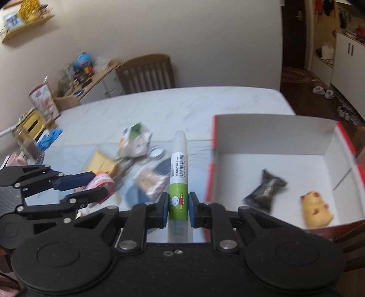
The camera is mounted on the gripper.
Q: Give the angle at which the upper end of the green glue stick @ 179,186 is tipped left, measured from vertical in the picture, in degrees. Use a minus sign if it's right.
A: -1
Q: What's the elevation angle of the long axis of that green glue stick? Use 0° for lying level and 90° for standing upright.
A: 7°.
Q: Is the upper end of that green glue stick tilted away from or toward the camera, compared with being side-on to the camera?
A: Away.
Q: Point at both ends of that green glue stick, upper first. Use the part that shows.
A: 180,130 and 178,242
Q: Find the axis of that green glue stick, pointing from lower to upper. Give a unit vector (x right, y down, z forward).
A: [0.01, -0.80, 0.60]
